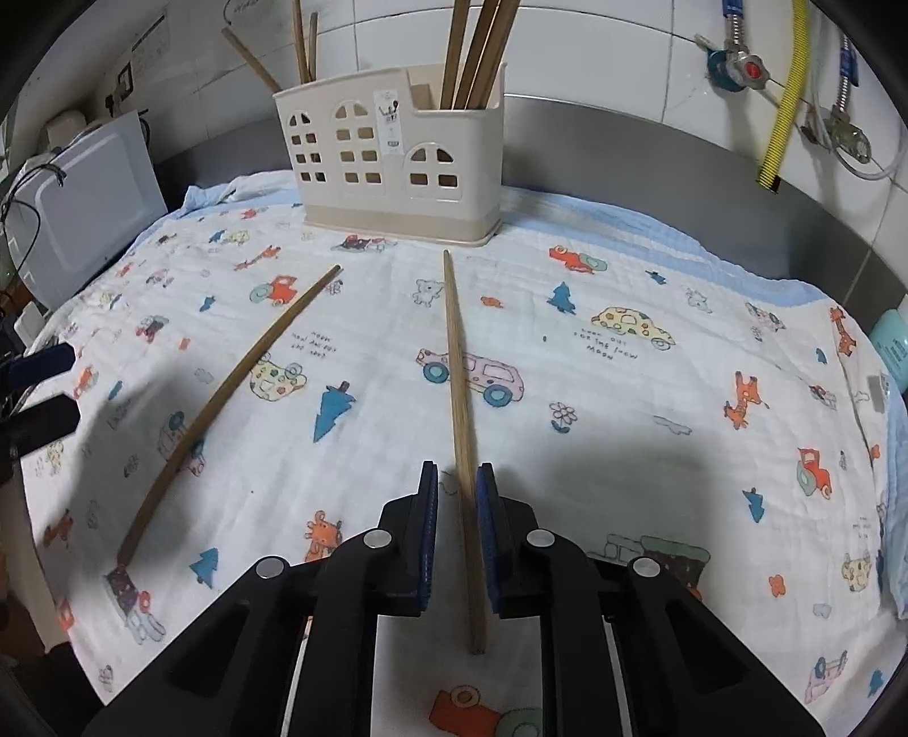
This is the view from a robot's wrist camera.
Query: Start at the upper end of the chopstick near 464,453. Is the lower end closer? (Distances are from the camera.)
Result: yes
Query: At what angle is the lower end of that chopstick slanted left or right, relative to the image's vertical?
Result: right by 5 degrees
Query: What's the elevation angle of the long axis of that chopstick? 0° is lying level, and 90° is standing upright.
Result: 0 degrees
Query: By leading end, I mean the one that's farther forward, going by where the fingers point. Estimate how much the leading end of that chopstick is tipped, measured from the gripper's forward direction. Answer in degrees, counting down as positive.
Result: -37
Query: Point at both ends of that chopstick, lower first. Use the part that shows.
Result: 479,654 and 447,250
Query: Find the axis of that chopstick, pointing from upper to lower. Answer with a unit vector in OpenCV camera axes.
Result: [0.06, 0.76, -0.65]
